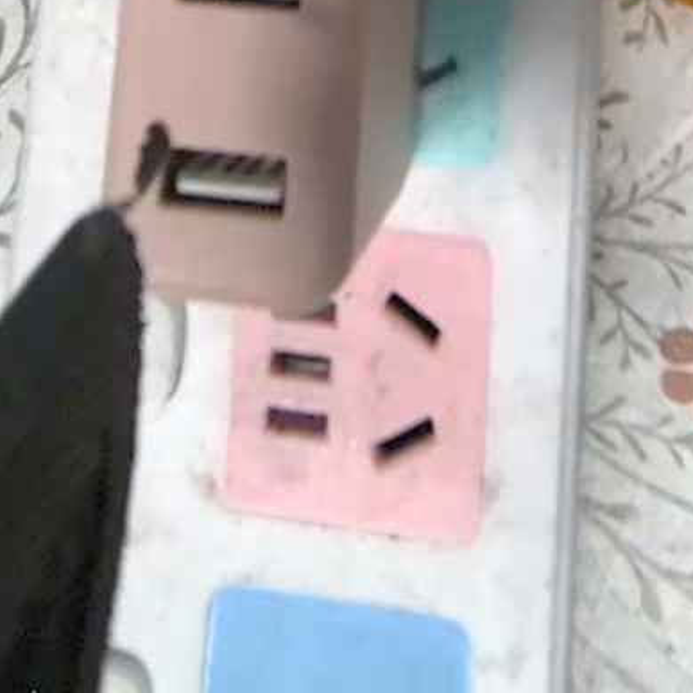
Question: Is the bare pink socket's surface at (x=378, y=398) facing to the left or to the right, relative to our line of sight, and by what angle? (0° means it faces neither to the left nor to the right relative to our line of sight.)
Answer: 10° to the left

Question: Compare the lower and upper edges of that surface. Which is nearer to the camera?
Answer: The upper edge

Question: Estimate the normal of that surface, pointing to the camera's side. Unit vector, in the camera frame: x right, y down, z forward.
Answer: (-0.18, 0.33, -0.93)

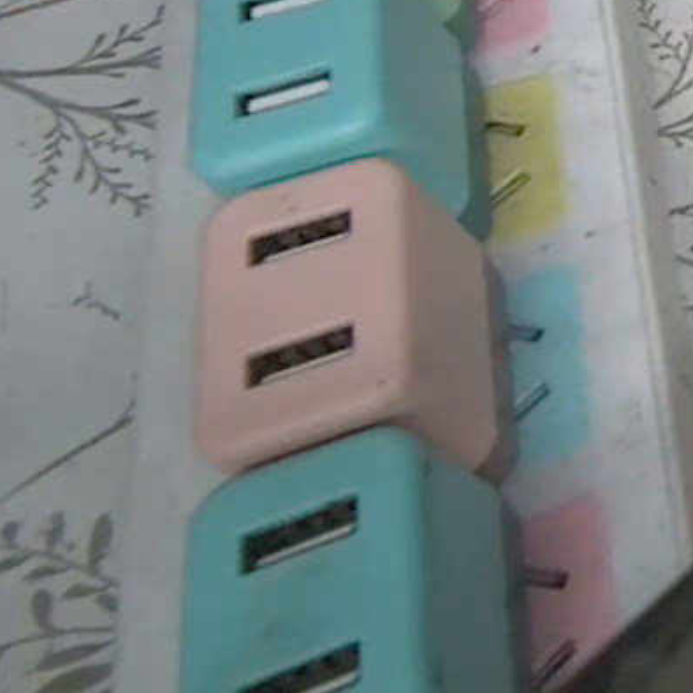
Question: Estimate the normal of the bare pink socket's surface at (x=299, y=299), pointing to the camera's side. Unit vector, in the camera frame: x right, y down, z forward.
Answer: (-0.39, -0.38, -0.84)

